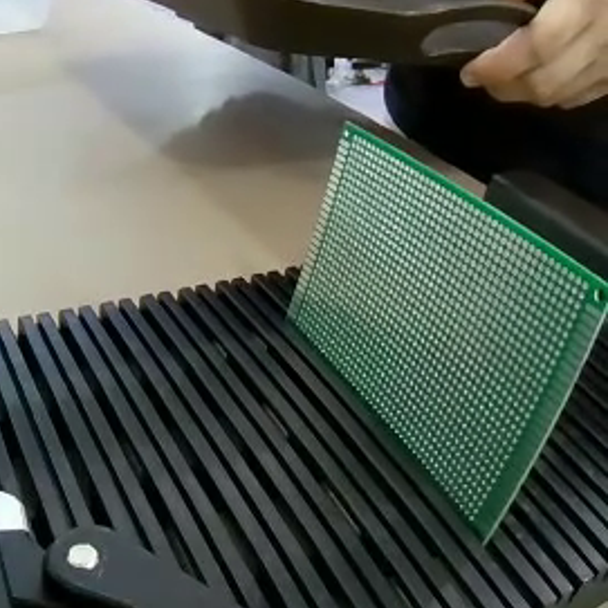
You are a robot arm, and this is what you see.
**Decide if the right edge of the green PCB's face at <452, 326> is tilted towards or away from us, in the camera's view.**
towards

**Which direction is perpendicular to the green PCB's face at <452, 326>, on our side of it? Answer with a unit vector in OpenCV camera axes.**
(-0.79, -0.02, -0.61)

